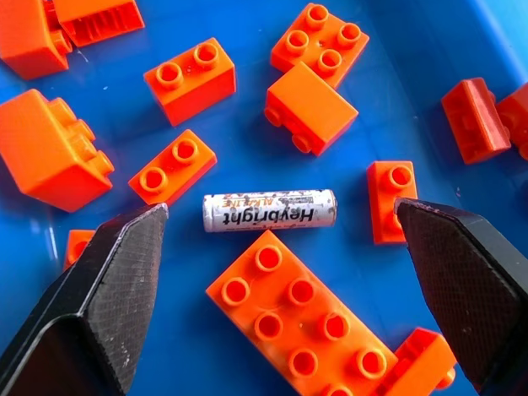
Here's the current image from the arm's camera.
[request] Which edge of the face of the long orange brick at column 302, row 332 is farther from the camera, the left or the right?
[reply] right
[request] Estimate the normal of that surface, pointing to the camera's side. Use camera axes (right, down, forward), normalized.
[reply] (0.07, -0.25, -0.96)
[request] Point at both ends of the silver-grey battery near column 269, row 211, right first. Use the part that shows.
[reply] column 337, row 207 and column 203, row 214
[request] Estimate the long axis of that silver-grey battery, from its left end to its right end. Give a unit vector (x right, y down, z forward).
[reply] (0.99, -0.05, 0.11)
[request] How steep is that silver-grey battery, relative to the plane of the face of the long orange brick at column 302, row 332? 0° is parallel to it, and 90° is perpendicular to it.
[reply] 1°
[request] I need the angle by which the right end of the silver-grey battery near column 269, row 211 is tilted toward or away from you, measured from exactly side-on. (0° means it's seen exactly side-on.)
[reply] away by 7°
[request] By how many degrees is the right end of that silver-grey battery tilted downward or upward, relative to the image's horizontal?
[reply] up by 3°
